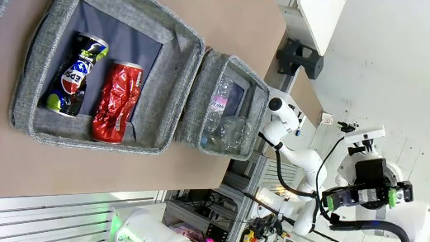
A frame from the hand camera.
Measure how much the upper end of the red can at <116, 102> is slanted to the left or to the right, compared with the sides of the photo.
18 degrees to the right.
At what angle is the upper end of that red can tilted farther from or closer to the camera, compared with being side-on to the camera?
4 degrees closer to the camera.
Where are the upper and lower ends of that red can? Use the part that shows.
<130, 62> and <104, 142>
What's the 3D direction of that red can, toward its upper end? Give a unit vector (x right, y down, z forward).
(0.35, -0.94, -0.03)
